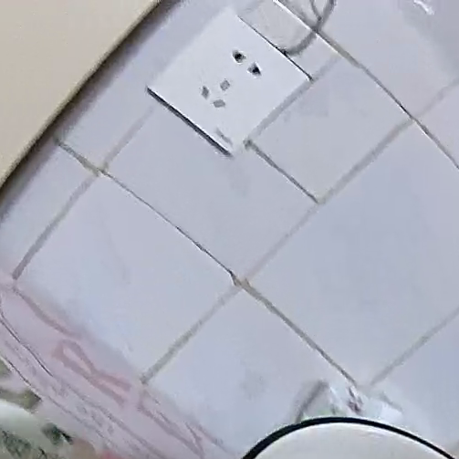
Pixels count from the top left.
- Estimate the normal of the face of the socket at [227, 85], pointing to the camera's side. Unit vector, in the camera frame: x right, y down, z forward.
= x=0.02, y=0.23, z=-0.97
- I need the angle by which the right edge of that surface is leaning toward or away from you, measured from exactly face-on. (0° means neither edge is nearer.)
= 1° away from me
